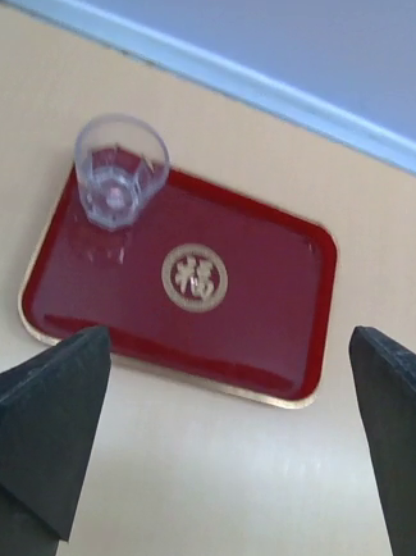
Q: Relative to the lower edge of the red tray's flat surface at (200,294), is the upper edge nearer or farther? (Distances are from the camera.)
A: farther
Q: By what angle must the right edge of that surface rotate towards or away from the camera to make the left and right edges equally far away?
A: turn it 17° towards the camera
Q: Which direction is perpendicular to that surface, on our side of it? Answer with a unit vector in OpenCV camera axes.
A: x=0.29, y=-0.32, z=-0.90
